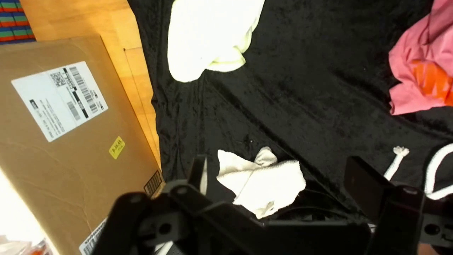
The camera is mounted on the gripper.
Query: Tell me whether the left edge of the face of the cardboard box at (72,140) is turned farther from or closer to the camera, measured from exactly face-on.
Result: closer
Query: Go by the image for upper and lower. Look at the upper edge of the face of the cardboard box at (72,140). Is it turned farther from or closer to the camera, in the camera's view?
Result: farther
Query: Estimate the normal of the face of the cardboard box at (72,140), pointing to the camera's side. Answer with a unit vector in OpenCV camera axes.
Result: [0.93, -0.19, -0.30]
